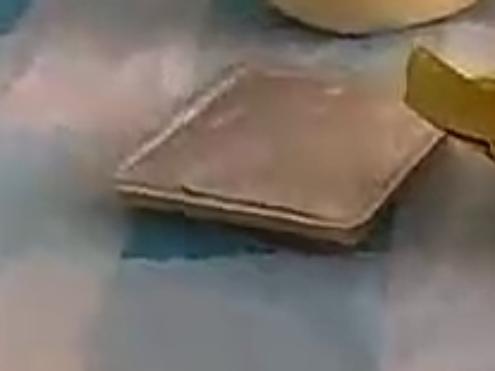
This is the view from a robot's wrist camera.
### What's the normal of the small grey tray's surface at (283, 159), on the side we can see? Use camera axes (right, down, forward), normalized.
(-0.06, -0.87, -0.50)

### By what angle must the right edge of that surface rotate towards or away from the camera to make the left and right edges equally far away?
Turn it 5 deg away from the camera.

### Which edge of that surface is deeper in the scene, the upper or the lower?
The upper edge.

